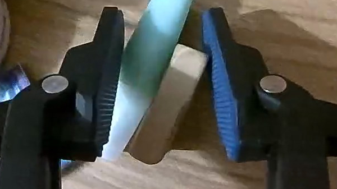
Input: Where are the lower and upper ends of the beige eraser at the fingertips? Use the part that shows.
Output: (140,160) and (193,48)
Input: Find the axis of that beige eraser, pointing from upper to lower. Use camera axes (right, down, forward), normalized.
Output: x=-0.40, y=0.90, z=0.15
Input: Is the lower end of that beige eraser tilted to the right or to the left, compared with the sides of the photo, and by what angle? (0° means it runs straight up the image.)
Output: Left by 25°
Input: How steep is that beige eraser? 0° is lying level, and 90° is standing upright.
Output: 13°
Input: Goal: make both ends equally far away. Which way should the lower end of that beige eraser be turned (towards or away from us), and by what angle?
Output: Turn it towards us by 11°
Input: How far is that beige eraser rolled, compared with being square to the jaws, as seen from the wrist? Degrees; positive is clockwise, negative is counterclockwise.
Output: 27
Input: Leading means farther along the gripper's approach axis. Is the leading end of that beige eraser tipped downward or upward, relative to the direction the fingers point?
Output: Up
